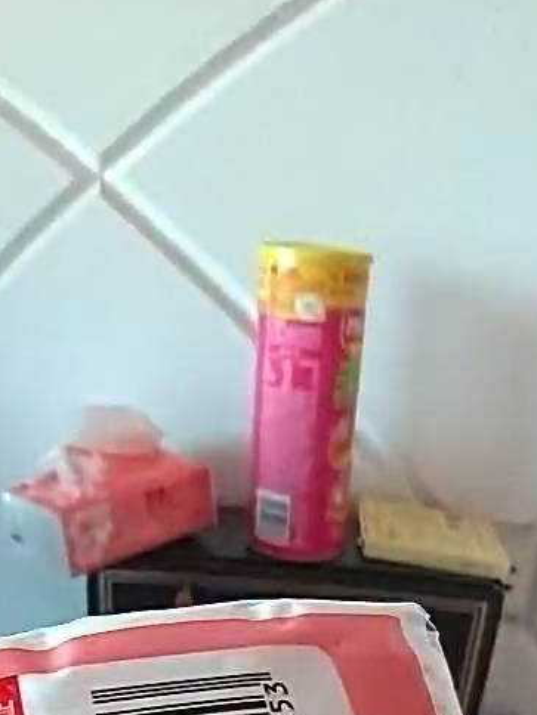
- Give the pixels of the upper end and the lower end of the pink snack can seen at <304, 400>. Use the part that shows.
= <312, 243> and <294, 559>
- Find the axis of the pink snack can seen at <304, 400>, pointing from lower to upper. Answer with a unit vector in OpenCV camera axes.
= x=0.04, y=-0.98, z=-0.19
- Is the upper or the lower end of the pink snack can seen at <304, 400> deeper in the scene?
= the lower end
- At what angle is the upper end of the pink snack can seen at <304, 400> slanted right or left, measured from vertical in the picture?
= right by 3°
